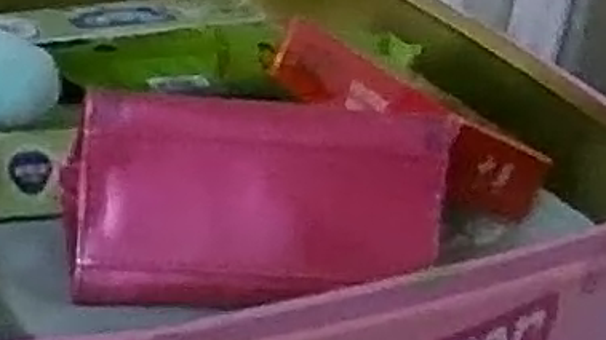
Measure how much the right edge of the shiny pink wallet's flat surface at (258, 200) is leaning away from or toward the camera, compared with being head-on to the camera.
away from the camera by 14 deg
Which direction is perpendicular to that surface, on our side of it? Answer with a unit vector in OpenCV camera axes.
(0.28, -0.02, -0.96)
